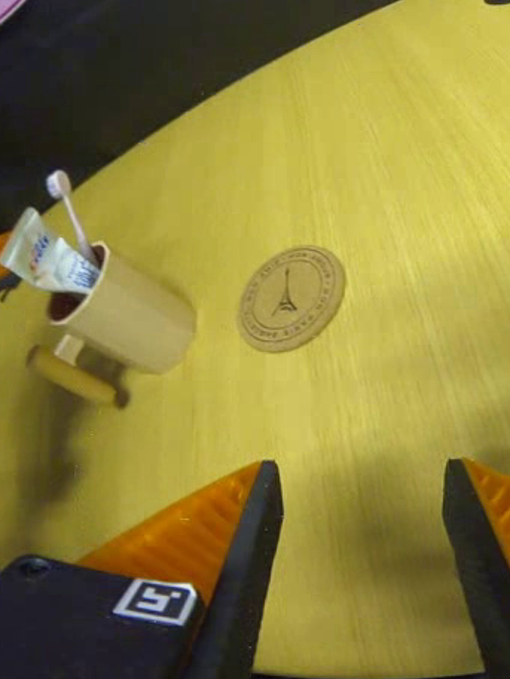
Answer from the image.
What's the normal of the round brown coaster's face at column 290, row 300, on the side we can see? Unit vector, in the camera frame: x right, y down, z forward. [-0.61, -0.40, -0.68]
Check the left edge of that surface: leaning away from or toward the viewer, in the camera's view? away
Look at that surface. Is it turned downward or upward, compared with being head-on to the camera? up
